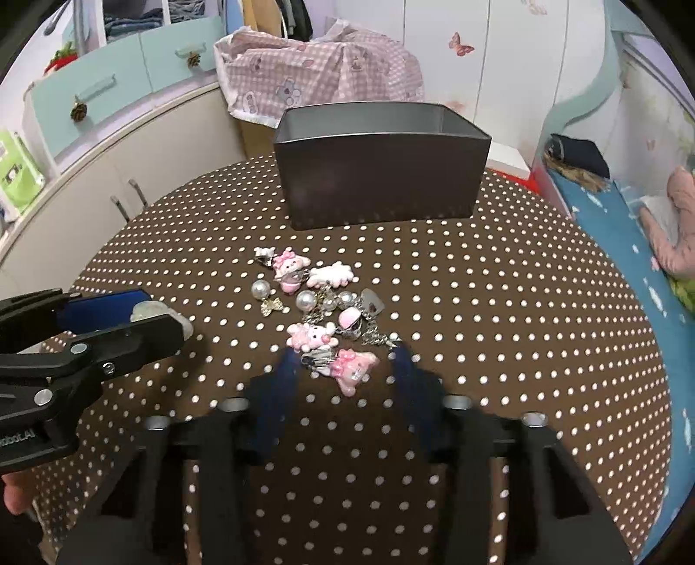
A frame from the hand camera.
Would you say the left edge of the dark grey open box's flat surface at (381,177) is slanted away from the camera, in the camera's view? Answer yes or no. no
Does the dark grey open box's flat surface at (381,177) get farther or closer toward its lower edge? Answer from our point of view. farther
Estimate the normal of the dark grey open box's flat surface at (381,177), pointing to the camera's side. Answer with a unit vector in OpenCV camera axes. [0.11, 0.77, -0.63]
